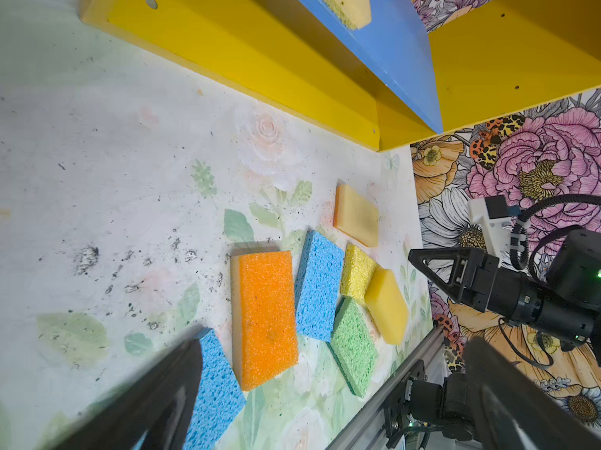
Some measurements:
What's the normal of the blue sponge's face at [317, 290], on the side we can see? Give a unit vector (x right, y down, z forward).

x=0.74, y=-0.10, z=-0.67

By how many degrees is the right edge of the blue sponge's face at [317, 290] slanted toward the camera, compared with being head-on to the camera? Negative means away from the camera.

-51

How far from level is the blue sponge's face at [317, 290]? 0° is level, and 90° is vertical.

0 degrees

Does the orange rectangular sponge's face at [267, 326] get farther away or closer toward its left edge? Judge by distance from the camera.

closer

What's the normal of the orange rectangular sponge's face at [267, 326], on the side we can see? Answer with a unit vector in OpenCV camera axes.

x=0.74, y=-0.11, z=-0.66

